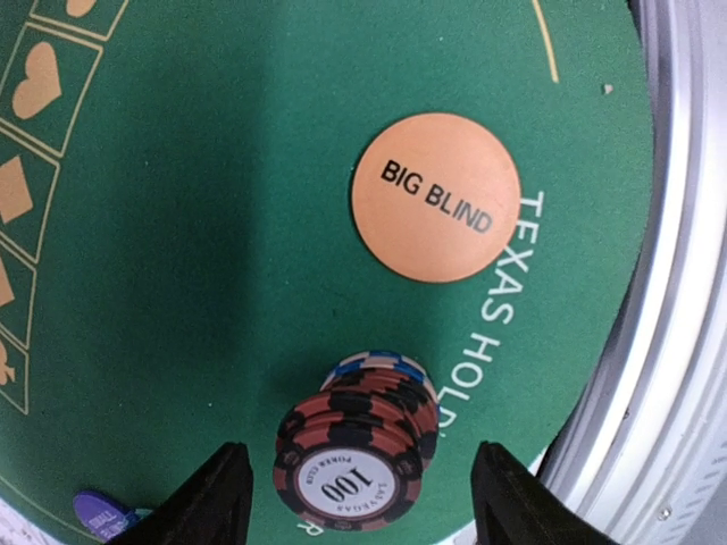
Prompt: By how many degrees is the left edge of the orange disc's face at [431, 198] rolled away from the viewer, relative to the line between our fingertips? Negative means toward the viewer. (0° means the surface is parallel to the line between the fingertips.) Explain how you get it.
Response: Normal (right, down, forward): [-0.05, 0.23, -0.97]
Line between the fingertips: [1.00, 0.00, 0.00]
Result: 3

